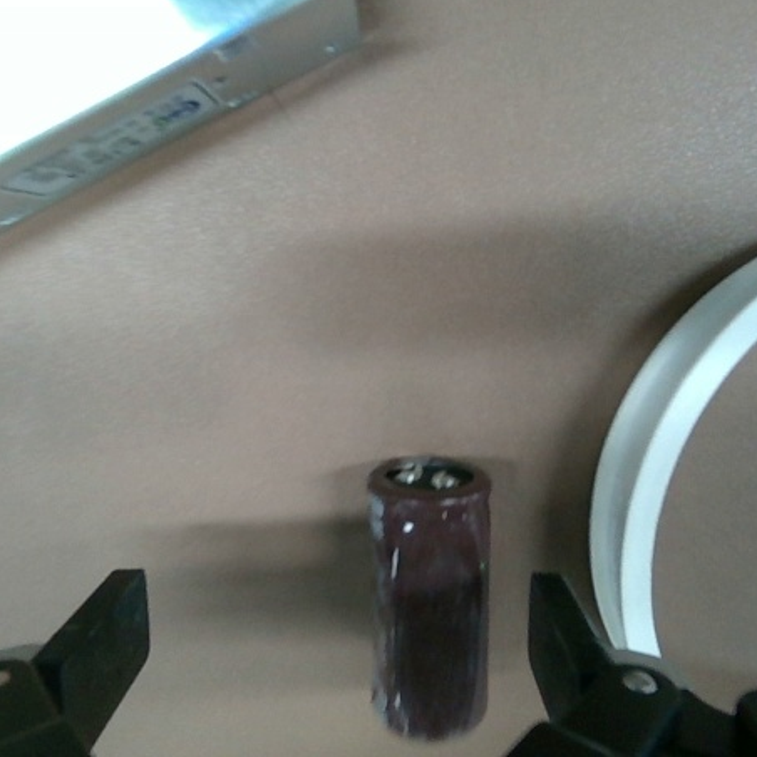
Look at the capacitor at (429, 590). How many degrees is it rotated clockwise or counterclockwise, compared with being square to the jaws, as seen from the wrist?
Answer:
0°
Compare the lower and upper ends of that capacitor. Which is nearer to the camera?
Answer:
upper
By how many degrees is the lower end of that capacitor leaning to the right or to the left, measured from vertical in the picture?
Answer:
right by 1°
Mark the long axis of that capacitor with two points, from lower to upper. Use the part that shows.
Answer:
(432, 740) and (427, 457)
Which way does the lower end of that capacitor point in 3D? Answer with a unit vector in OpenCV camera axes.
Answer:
x=0.03, y=0.99, z=0.10
